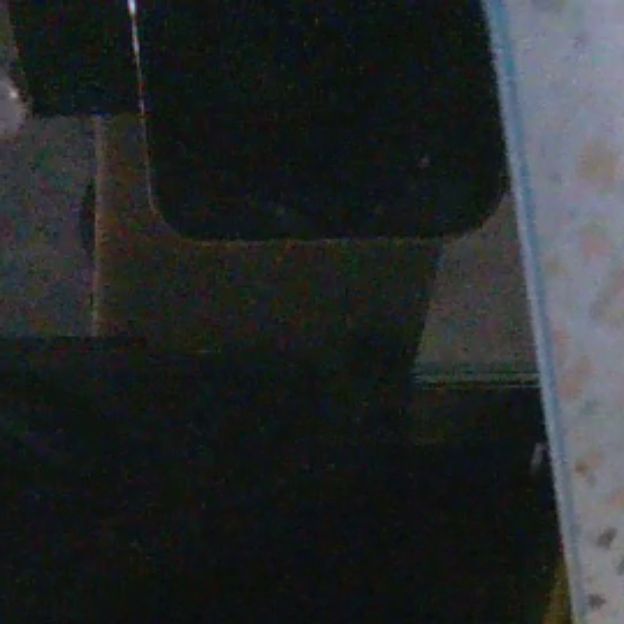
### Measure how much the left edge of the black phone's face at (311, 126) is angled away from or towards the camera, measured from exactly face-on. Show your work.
Normal (right, down, forward): x=0.09, y=0.20, z=-0.97
Result: Towards by 5 degrees

